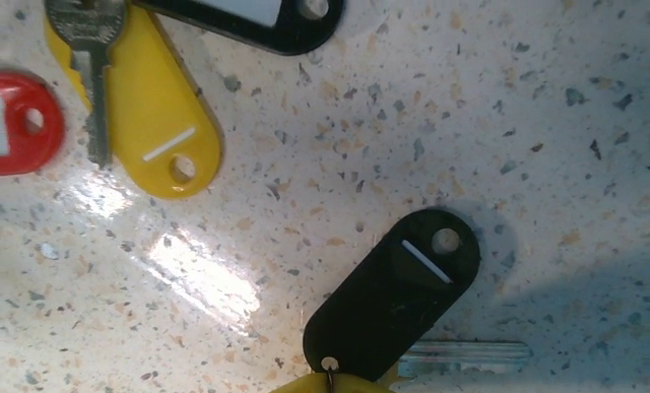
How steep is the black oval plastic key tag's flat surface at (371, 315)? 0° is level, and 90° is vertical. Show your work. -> Normal (right, down, forward): [-0.16, 0.06, -0.99]
Up: [-0.08, 0.13, -0.99]
Result: 6°
